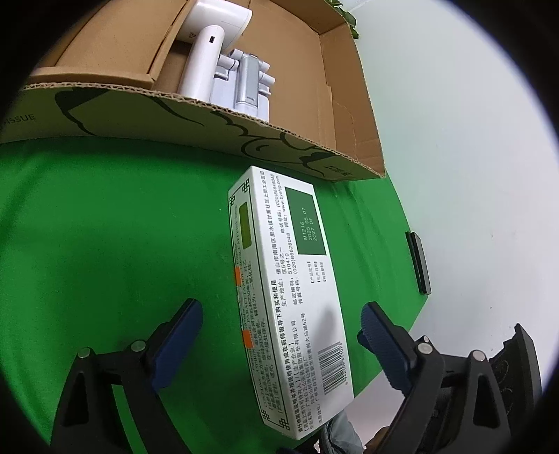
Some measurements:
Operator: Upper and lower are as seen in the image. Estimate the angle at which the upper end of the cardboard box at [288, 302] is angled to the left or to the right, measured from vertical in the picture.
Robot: Left by 11 degrees
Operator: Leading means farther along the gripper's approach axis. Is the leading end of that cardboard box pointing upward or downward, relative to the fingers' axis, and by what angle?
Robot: Up by 59 degrees
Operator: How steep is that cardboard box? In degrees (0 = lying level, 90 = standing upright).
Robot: 2 degrees
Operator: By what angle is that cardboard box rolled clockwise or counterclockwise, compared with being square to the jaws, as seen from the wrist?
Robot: CCW by 13 degrees
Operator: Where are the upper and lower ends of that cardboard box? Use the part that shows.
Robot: [261, 164] and [315, 436]
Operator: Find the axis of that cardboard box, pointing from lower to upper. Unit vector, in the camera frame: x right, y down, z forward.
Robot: (-0.19, -0.93, 0.33)
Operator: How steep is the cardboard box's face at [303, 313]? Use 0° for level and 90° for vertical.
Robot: 4 degrees
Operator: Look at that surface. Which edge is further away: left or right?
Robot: Right
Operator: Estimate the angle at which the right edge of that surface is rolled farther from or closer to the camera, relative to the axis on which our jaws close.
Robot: Farther by 36 degrees
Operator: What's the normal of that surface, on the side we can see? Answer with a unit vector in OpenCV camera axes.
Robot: (0.59, -0.35, -0.73)
